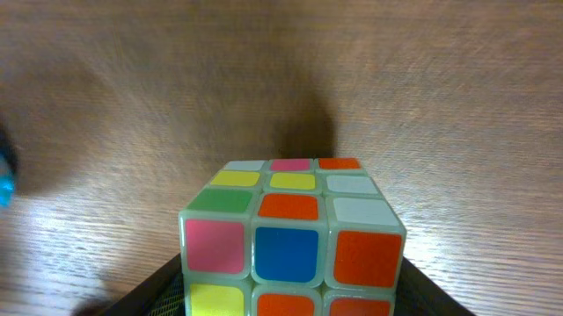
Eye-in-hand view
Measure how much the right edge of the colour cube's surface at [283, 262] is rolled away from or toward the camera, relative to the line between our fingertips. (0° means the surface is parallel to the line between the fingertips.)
Toward the camera by 4°.
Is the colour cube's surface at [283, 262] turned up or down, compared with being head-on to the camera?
Down.
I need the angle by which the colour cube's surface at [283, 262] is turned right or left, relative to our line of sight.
Left by 4°.
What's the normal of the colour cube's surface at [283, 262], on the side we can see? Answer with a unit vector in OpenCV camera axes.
[-0.07, 0.25, -0.97]
